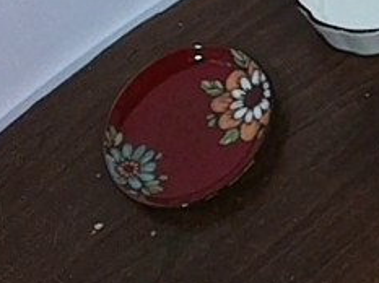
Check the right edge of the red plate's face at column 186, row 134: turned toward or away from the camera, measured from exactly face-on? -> Toward
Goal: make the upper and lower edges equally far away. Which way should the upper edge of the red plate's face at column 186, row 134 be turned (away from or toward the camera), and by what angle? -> Turn it toward the camera by 34°
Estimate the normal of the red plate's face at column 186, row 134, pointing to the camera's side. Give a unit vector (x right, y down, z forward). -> [-0.39, -0.51, -0.77]
